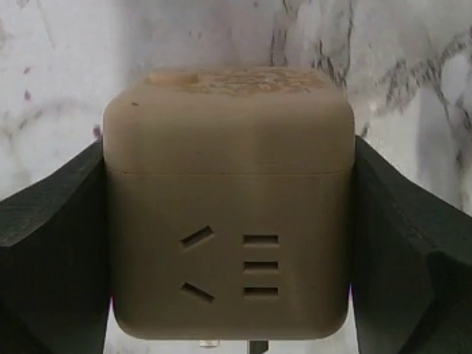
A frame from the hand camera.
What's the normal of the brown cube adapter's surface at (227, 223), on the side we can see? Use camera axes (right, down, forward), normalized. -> [-0.04, 0.34, -0.94]
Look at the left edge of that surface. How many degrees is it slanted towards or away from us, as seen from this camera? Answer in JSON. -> {"direction": "away", "degrees": 4}
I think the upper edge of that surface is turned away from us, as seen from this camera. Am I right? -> no
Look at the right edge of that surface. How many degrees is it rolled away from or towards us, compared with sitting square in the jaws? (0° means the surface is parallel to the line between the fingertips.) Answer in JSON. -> {"direction": "none", "degrees": 0}
